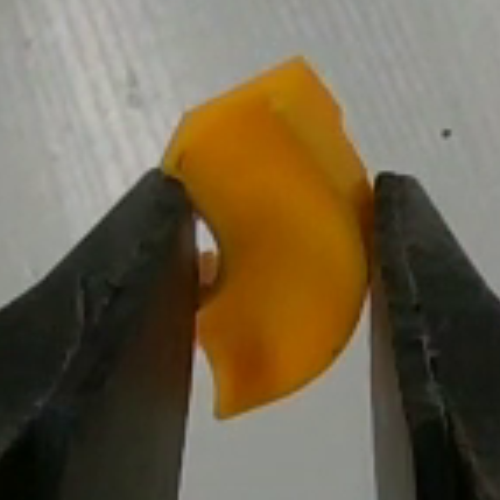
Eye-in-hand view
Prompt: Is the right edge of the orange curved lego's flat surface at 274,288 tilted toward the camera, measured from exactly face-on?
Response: Yep.

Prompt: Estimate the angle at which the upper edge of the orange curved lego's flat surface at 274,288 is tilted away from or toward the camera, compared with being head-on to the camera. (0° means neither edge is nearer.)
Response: Toward by 40°.

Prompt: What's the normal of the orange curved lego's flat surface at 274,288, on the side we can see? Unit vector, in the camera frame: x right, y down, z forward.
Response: [-0.14, 0.61, -0.78]

